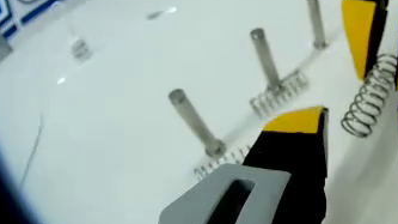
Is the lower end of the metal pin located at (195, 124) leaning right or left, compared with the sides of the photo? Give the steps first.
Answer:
Ends: lower (221, 155); upper (173, 90)
Result: right
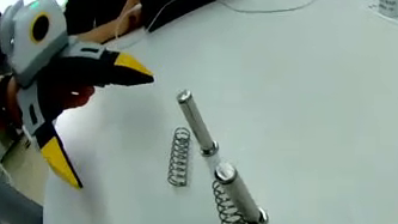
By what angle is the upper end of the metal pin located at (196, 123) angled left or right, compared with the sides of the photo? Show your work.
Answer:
Ends: upper (181, 91); lower (213, 154)
Result: left by 26 degrees
